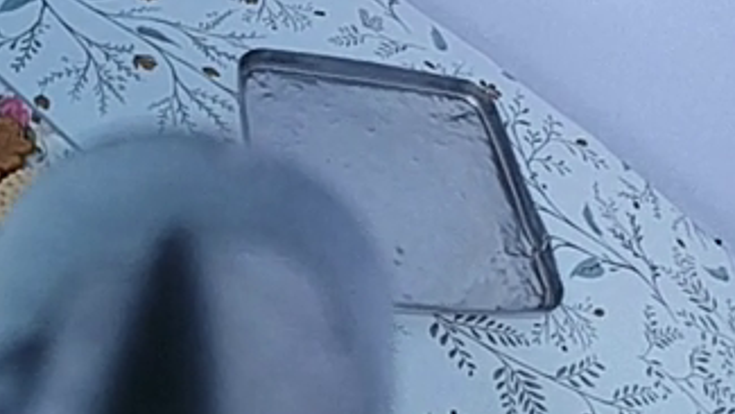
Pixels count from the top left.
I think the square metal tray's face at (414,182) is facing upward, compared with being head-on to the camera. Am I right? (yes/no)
Yes.

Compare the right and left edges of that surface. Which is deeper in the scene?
The right edge.

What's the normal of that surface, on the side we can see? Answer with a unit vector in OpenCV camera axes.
(0.37, -0.62, -0.69)

